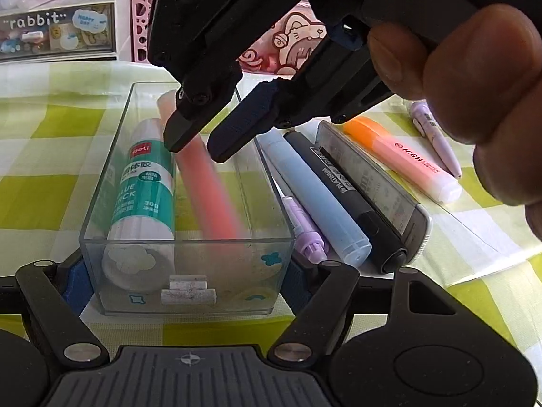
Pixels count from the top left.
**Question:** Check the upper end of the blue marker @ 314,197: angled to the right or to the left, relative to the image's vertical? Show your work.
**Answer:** Ends: upper 263,131; lower 362,263
Result: Left.

